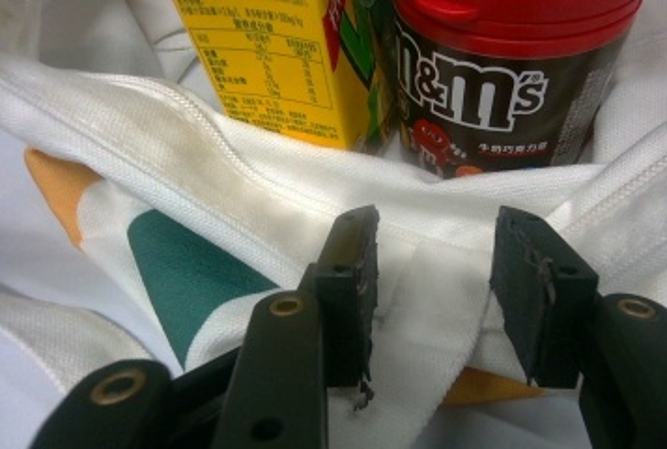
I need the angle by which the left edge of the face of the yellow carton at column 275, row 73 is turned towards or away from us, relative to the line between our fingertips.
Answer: 16° away from us.
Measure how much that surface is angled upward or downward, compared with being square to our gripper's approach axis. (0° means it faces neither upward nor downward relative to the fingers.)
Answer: 33° downward.
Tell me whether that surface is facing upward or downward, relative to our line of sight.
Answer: Downward.
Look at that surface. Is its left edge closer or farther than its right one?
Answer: Farther.
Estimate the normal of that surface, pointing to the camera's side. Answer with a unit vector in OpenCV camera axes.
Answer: x=-0.36, y=0.75, z=-0.56
